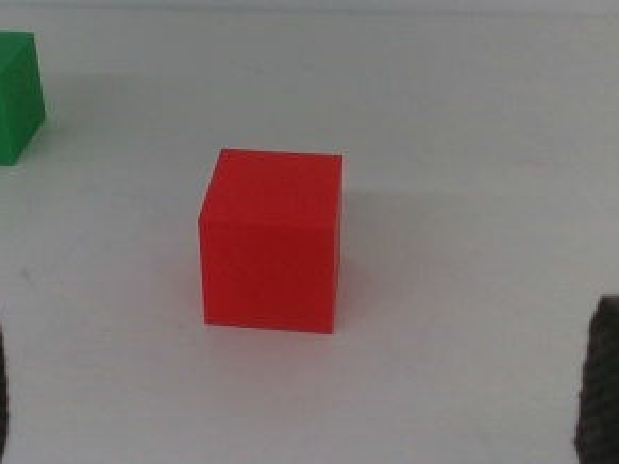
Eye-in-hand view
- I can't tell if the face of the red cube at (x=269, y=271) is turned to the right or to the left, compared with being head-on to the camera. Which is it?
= Left.
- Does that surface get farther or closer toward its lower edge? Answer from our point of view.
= Farther.
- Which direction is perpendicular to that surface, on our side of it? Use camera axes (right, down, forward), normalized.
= x=-0.08, y=0.64, z=-0.77
